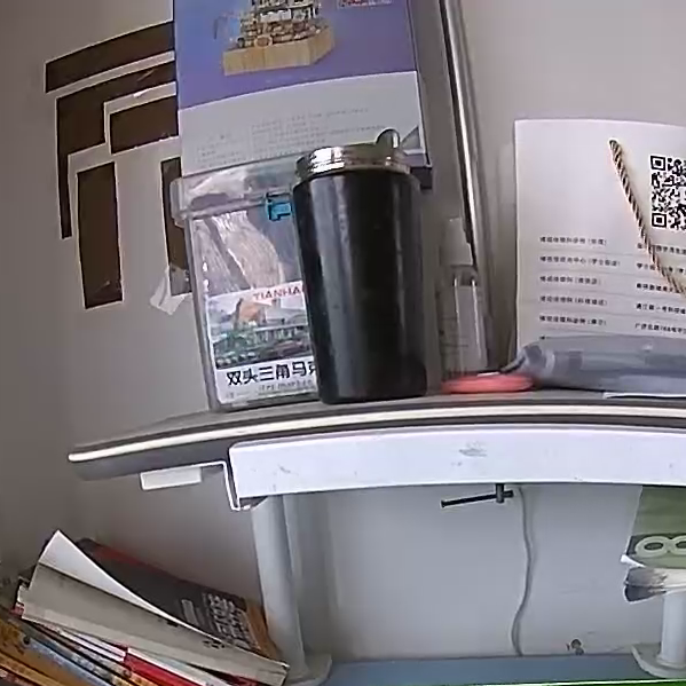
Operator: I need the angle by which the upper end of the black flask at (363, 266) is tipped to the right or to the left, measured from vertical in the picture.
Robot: left by 6 deg
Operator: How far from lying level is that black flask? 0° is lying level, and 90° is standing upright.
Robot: 89 deg
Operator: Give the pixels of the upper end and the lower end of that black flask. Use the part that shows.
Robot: (349, 133) and (376, 401)
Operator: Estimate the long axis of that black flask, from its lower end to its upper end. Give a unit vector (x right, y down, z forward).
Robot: (-0.10, -0.99, 0.01)
